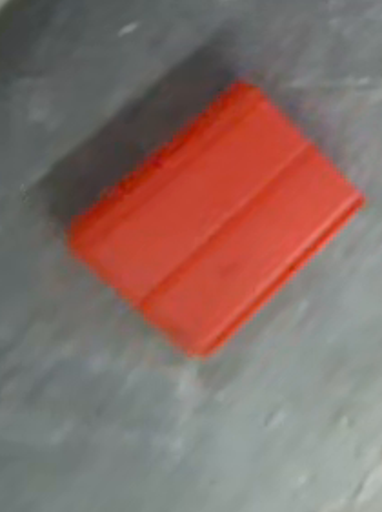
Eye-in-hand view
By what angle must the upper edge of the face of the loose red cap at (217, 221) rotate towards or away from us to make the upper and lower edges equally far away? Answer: Turn it 13° away from us.
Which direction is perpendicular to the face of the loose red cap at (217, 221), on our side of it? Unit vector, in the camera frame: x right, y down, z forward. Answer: (0.14, 0.24, -0.96)
